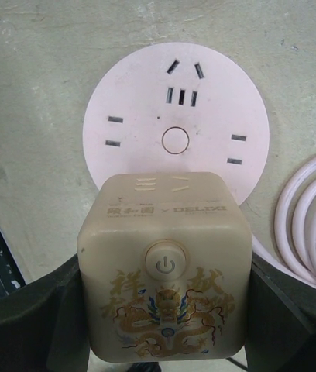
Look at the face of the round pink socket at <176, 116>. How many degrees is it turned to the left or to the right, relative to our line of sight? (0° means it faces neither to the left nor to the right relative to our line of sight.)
1° left.

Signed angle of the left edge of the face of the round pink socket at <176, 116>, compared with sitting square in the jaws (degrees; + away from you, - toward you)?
2

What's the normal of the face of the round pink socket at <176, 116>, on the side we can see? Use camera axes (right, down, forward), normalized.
[-0.06, 0.19, -0.98]

